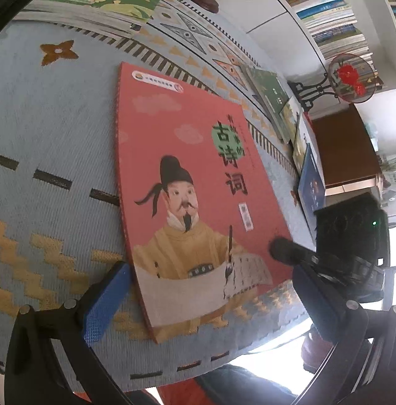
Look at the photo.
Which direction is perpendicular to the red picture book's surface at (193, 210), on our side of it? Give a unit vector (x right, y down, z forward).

[0.61, -0.19, -0.77]

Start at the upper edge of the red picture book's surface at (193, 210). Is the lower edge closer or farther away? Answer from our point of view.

Closer

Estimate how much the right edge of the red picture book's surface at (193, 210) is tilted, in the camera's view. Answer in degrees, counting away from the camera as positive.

37

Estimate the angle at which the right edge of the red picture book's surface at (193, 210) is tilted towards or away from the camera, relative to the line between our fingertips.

Away by 41°

